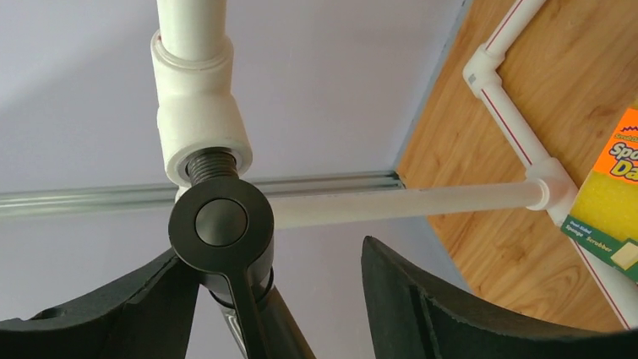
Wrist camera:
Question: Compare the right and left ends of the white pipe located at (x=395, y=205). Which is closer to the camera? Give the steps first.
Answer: Ends: left (x=271, y=215); right (x=544, y=192)
Axis, right to left (right, down, forward): x=-0.94, y=0.05, z=-0.35
Result: left

